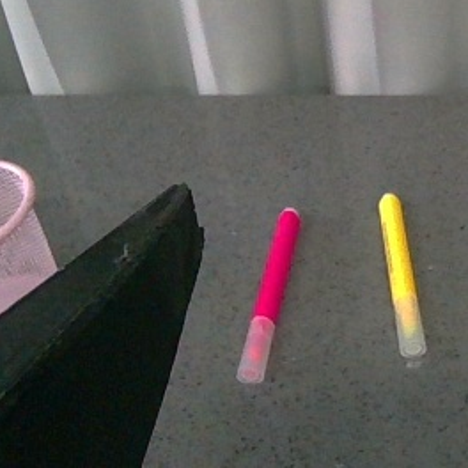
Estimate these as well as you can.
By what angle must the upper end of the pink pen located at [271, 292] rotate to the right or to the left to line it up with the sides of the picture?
Turn it to the left by 14 deg.
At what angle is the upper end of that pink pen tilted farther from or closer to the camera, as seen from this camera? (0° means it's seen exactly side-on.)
Farther from the camera by 40 deg.
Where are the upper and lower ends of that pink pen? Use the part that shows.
[292, 208] and [248, 383]
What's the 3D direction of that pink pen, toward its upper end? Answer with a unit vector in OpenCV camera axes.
x=0.22, y=-0.70, z=0.67
